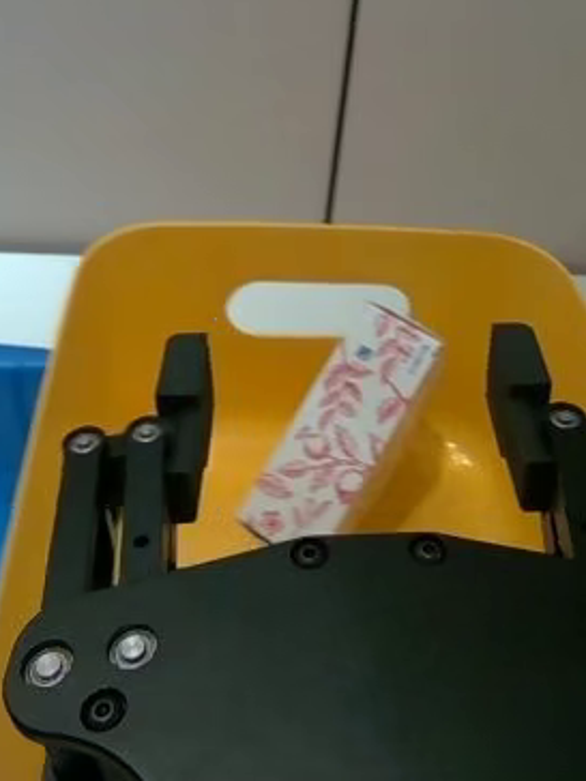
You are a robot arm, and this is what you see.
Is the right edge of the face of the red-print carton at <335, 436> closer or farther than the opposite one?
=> Closer.
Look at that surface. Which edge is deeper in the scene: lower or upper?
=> Upper.
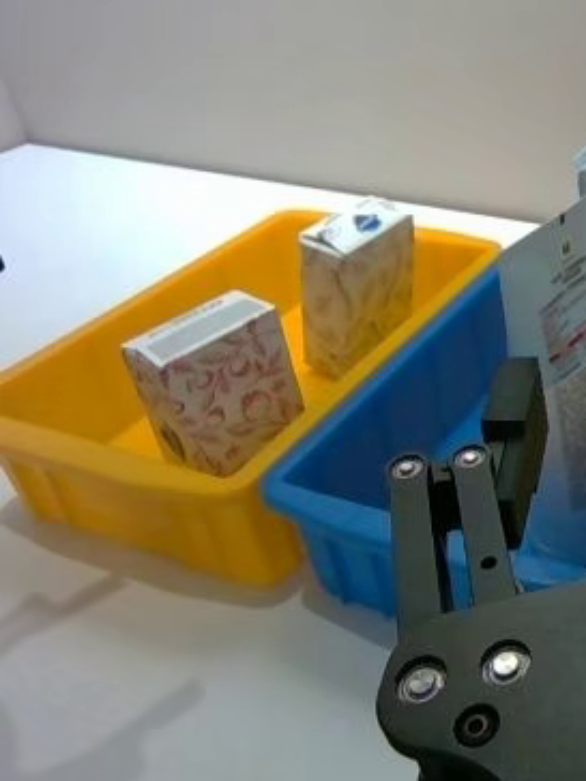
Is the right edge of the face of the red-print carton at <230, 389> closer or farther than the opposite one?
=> Farther.
